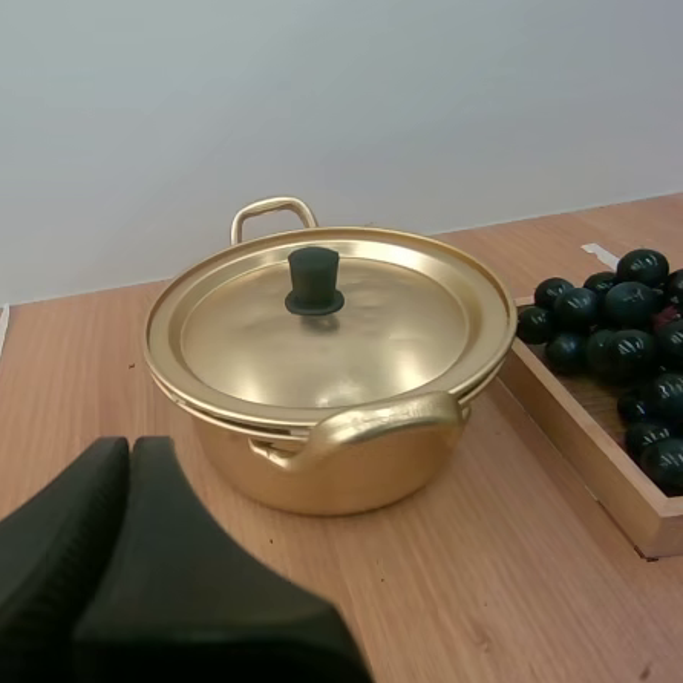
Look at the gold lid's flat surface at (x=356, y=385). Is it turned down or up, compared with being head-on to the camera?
Up
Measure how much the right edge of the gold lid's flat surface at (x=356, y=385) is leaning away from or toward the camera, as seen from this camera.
2° toward
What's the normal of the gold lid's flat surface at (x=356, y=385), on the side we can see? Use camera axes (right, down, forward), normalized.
x=-0.04, y=-0.82, z=-0.58
